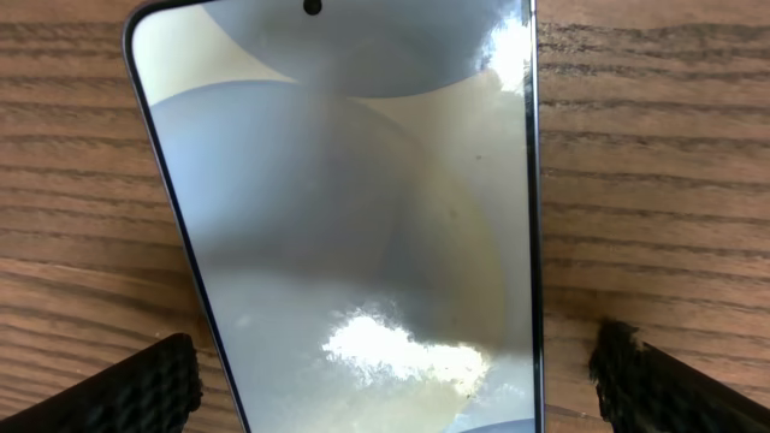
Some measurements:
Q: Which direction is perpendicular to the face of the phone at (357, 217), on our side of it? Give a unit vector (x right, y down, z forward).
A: [-0.06, 0.33, -0.94]
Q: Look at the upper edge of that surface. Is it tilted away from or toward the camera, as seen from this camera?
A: Toward
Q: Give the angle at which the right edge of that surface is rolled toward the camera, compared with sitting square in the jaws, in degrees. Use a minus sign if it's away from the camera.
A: 3
